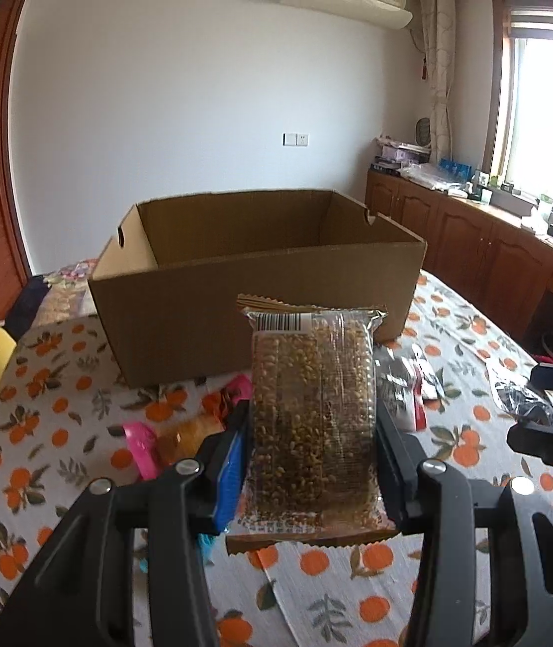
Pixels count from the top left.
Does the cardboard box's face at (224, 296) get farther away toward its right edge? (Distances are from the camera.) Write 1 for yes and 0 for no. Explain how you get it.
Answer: Normal (right, down, forward): [0.27, 0.61, -0.74]
Result: 1
